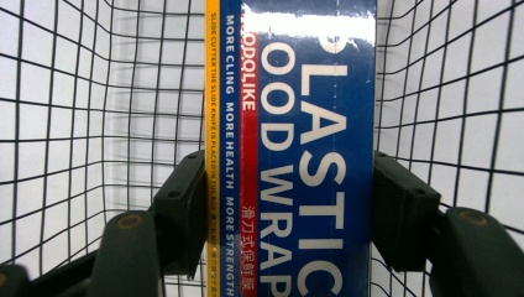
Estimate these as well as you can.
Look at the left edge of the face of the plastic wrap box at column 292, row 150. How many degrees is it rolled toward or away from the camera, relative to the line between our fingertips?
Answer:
0 degrees.
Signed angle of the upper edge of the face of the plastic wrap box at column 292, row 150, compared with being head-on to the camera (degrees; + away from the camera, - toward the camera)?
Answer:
-4
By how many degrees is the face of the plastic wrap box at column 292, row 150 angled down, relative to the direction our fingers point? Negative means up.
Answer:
-15
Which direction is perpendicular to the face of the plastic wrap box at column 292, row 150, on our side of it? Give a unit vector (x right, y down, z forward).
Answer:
[0.01, 0.05, -1.00]
